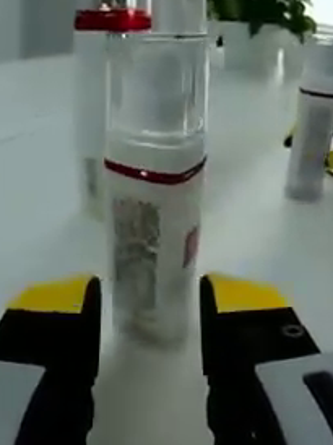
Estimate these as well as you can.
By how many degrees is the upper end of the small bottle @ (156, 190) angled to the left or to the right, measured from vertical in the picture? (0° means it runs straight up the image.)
1 degree right
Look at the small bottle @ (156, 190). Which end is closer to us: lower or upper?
upper
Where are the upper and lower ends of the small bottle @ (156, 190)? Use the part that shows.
(157, 34) and (152, 345)
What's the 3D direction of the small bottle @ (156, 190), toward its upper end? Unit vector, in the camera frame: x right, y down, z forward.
(0.03, -0.86, -0.52)
